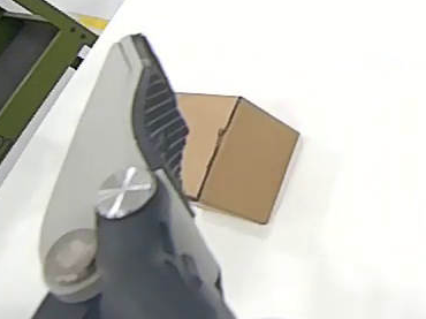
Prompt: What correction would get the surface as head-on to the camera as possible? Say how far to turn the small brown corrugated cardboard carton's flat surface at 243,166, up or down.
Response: Turn it 13° up

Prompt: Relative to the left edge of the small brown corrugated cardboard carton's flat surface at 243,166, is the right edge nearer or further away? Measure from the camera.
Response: Further away

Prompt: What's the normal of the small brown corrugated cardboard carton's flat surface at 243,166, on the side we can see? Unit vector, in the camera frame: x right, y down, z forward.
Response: [0.55, 0.18, -0.82]

